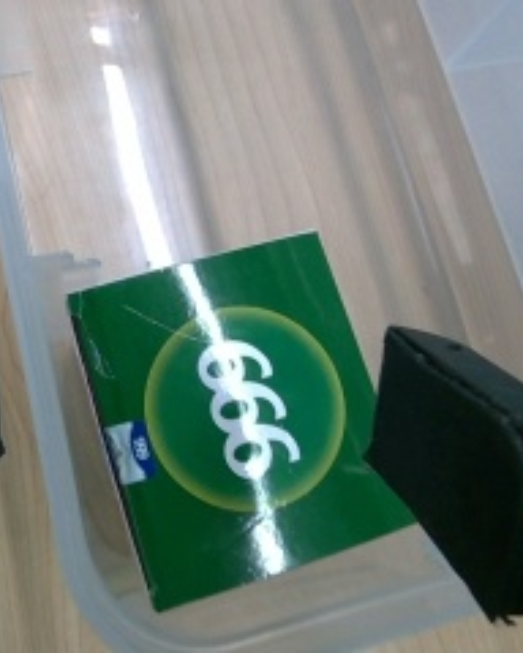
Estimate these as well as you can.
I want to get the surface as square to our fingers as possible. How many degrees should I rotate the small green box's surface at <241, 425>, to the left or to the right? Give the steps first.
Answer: Normal (right, down, forward): x=0.32, y=-0.19, z=-0.93
Fingers: x=-0.20, y=-0.31, z=0.93
Result: turn it left by 8 deg
